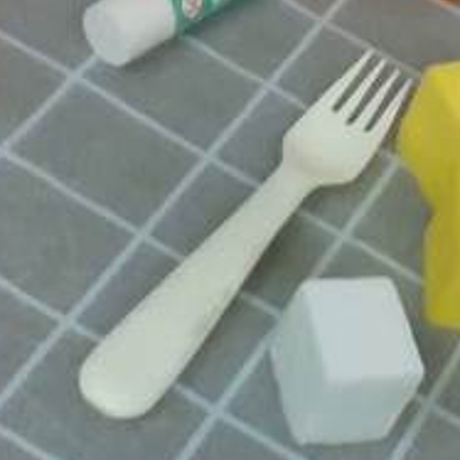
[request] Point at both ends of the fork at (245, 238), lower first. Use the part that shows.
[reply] (96, 408) and (395, 64)
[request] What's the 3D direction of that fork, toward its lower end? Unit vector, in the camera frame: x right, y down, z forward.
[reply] (-0.50, 0.57, -0.65)
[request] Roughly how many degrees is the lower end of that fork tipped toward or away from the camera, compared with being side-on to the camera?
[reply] 42° toward
